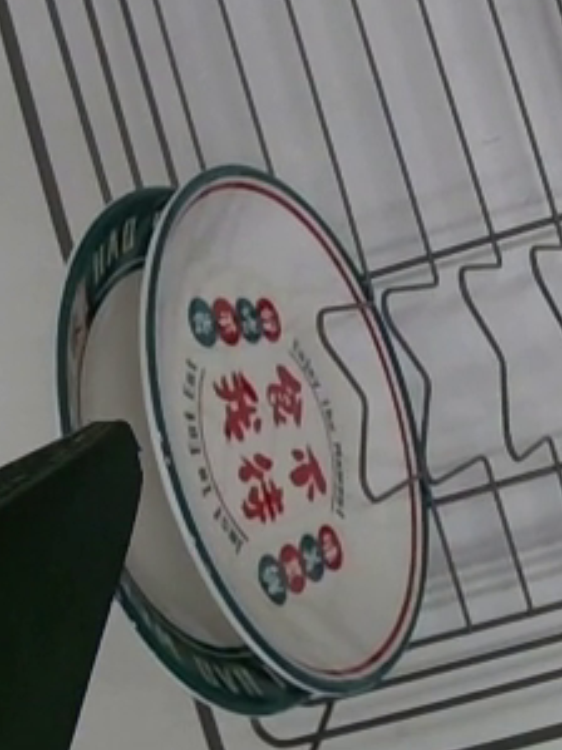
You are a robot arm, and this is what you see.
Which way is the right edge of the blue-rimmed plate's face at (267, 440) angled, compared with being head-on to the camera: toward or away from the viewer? Away from the viewer.
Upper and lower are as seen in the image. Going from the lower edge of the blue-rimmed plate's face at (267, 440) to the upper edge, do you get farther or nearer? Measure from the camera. Farther.
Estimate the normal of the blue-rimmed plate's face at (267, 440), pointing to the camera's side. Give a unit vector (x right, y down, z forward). [0.85, -0.26, -0.47]
